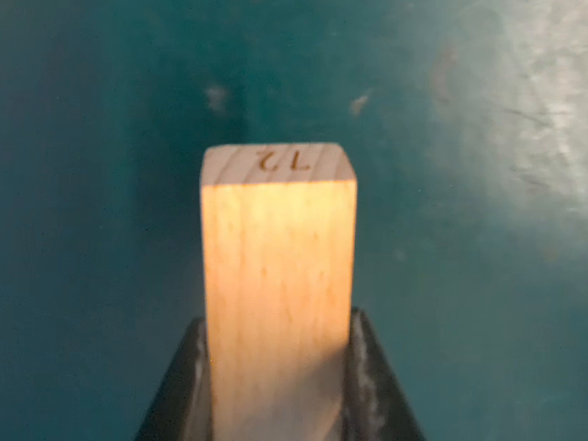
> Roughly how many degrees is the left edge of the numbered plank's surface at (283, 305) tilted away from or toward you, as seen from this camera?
2 degrees toward me
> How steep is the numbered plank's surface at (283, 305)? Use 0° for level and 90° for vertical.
8 degrees
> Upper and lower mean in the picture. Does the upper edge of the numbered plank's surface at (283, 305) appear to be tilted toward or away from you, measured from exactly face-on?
toward me
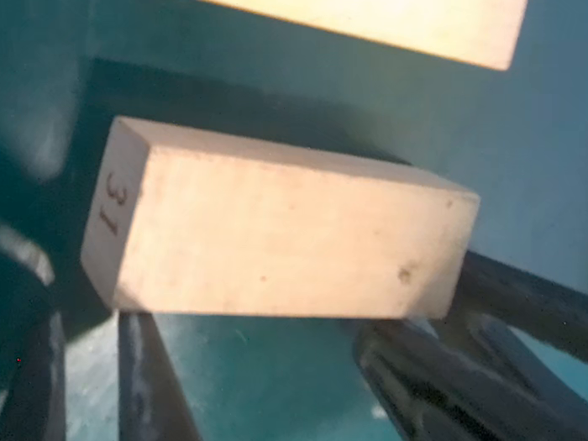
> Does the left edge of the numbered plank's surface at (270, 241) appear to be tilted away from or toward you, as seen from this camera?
toward me
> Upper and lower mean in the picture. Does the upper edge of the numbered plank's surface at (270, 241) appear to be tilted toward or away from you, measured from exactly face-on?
toward me
